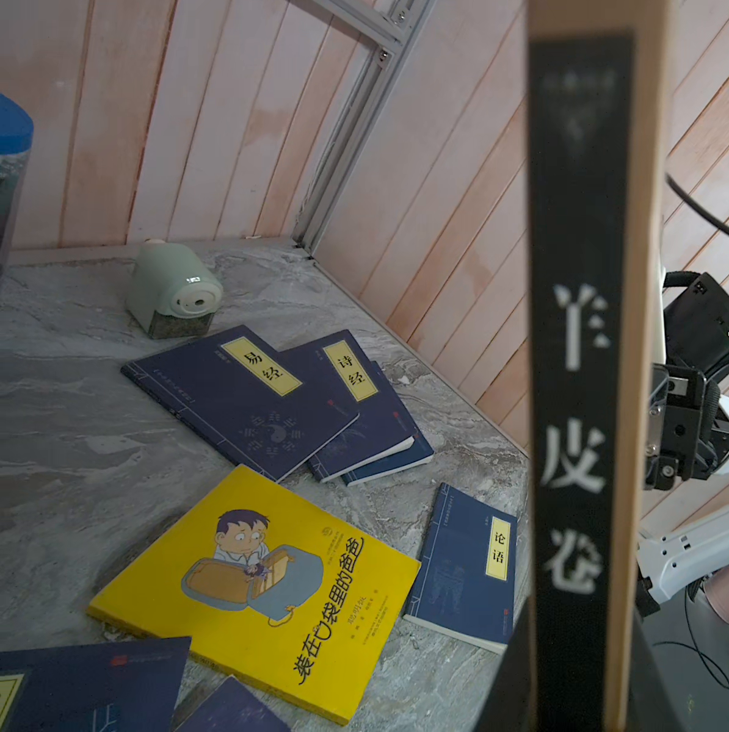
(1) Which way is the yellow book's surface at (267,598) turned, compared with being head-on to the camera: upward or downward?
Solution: Upward.
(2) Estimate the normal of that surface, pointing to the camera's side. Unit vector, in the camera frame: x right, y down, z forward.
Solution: [0.36, -0.65, -0.67]
